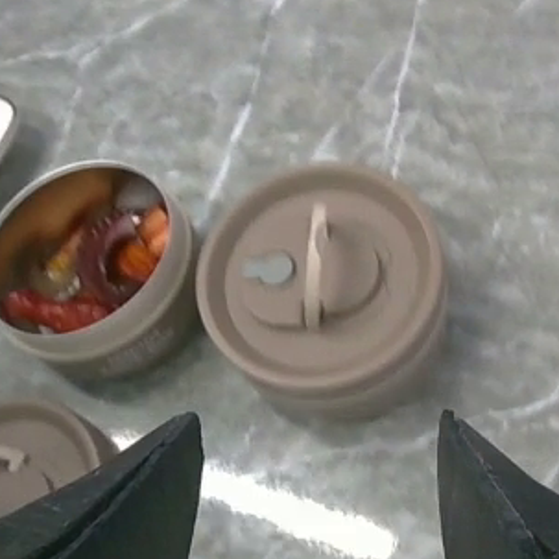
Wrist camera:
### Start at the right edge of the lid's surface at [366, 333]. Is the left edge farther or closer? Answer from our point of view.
farther

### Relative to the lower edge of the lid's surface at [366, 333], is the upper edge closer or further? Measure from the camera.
further

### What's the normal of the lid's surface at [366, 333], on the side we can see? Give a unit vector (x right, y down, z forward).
x=-0.25, y=-0.42, z=-0.87

